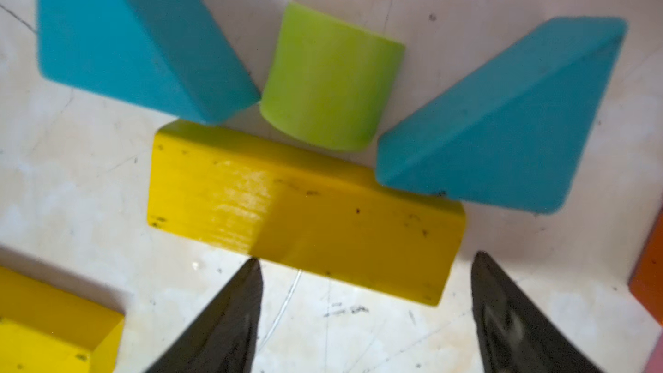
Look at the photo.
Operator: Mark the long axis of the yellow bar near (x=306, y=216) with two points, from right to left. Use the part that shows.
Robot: (x=460, y=265) and (x=141, y=162)
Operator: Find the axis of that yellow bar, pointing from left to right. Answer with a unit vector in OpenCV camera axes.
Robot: (0.96, 0.29, -0.03)
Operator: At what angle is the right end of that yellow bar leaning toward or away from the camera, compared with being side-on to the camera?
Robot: 6° toward
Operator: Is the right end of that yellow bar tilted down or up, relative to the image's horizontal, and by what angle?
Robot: 18° down
